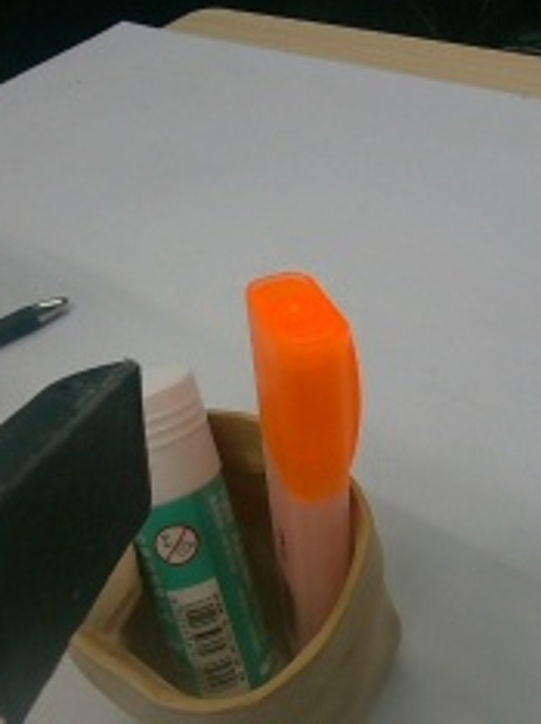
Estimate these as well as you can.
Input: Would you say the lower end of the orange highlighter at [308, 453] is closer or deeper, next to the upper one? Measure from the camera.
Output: Deeper.
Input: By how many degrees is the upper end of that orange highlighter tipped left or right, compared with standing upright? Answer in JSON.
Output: {"direction": "right", "degrees": 12}
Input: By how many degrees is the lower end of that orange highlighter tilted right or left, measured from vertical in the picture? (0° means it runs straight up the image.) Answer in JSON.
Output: {"direction": "right", "degrees": 2}
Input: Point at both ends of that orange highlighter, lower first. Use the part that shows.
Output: [316, 646] and [301, 272]
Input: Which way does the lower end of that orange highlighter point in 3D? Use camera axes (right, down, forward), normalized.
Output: [0.06, 0.81, 0.58]
